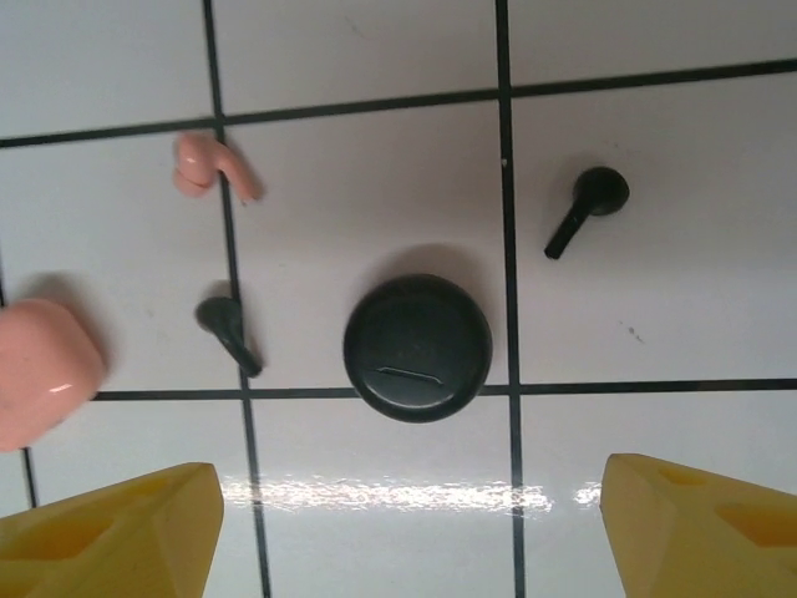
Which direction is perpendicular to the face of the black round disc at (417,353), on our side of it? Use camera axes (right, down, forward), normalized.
x=-0.13, y=0.08, z=-0.99
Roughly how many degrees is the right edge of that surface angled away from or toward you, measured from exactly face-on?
toward by 6°
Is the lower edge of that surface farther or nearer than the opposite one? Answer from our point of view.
farther
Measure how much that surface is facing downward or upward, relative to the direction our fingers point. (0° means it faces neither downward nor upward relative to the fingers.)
up by 21°
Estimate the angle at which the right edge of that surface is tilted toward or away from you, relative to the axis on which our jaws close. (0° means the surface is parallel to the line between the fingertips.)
toward by 7°
